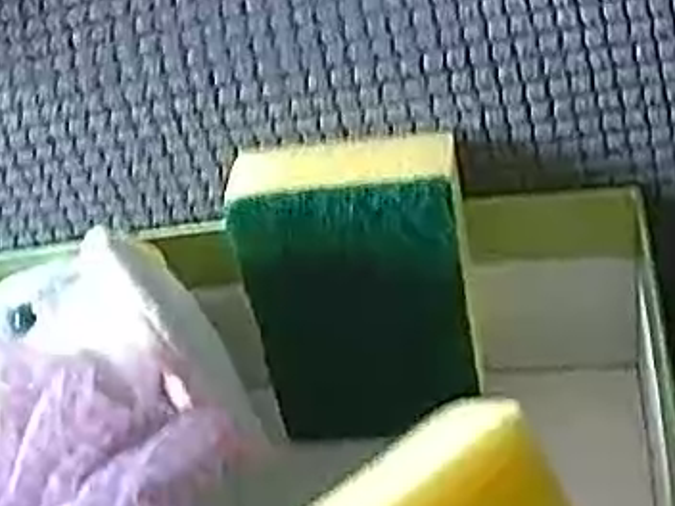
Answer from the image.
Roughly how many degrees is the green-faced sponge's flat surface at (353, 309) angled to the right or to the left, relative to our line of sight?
8 degrees left.
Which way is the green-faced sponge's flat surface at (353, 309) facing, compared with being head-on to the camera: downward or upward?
Down.
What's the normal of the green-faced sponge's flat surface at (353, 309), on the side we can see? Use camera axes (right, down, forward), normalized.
(-0.12, 0.55, -0.82)
